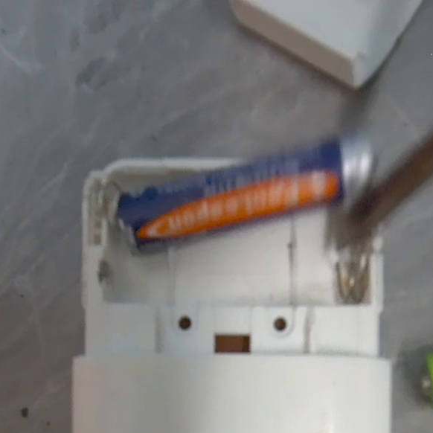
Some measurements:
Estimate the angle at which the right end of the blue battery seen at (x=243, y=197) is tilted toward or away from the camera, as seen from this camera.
2 degrees toward
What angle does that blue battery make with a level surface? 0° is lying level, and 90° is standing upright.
8 degrees
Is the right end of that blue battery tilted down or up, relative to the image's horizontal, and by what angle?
13 degrees up
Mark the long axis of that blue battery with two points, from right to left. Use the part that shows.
(x=373, y=166) and (x=120, y=226)
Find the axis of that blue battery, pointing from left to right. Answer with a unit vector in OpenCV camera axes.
x=0.98, y=-0.20, z=-0.09
